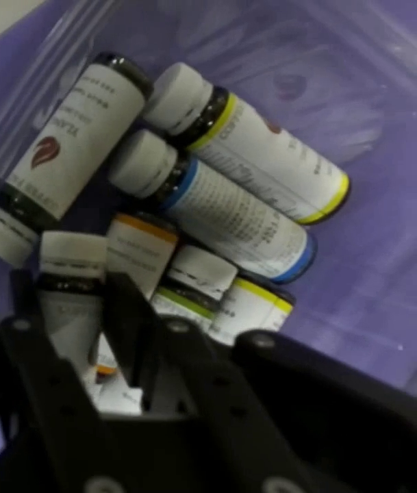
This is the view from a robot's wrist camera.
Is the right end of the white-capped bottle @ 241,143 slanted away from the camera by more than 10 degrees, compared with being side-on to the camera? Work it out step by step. Ends: right 337,209; left 154,83
Axis, left to right (right, down, forward): (0.73, 0.53, 0.43)
Result: yes
